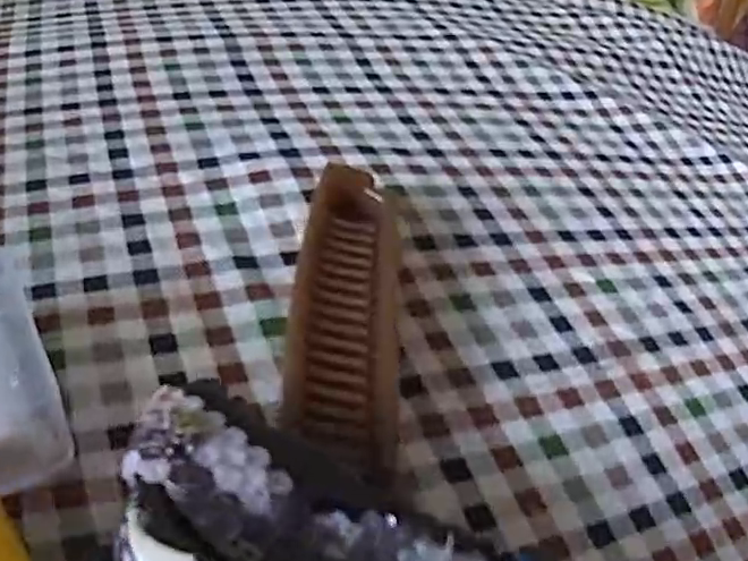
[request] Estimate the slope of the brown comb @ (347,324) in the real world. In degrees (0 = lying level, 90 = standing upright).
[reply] 3 degrees
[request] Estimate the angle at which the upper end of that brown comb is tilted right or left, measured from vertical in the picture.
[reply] 1 degree right
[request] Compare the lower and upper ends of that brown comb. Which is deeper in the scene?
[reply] the upper end
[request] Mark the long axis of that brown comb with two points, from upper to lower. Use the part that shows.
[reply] (349,162) and (343,487)
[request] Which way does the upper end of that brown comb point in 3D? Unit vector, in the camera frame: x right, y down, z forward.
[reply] (-0.01, -0.71, 0.70)
